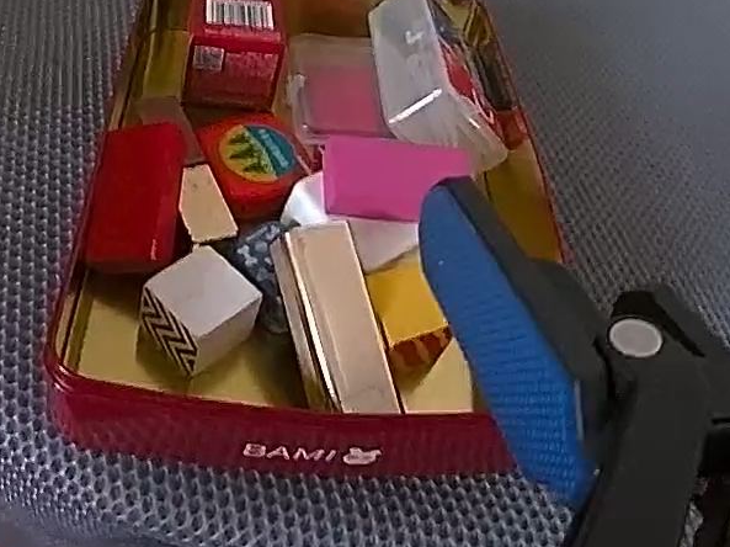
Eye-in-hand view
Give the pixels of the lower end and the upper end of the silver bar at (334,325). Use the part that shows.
(366,424) and (301,225)
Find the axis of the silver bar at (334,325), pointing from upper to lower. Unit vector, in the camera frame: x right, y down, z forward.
(0.34, 0.92, -0.20)
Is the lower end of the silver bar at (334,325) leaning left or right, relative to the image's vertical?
Right
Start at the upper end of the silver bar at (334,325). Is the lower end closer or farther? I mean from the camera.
Closer
